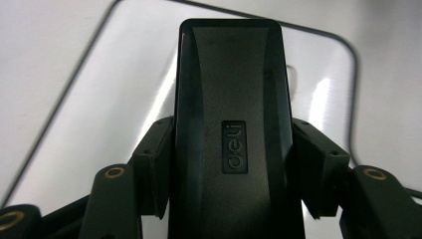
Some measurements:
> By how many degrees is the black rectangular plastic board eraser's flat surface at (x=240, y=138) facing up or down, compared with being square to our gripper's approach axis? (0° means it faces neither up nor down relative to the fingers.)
34 degrees up.
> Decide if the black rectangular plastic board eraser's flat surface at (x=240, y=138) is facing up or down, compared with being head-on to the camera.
Up.
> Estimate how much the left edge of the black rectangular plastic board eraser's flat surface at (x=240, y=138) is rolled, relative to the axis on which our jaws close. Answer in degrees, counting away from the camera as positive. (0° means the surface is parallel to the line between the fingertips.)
-1
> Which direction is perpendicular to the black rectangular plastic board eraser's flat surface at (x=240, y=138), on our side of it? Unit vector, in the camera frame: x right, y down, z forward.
x=0.01, y=-0.29, z=-0.96
